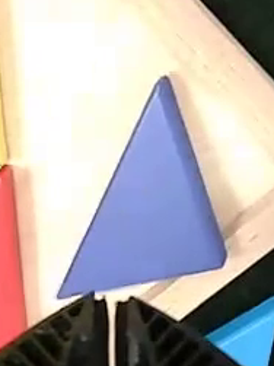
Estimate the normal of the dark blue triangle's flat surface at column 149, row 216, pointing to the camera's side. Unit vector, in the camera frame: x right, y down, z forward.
(-0.11, 0.42, -0.90)
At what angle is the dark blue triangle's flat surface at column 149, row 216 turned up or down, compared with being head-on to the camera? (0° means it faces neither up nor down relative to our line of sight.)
28° down.
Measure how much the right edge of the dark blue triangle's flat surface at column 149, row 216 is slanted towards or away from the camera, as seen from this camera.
6° towards.
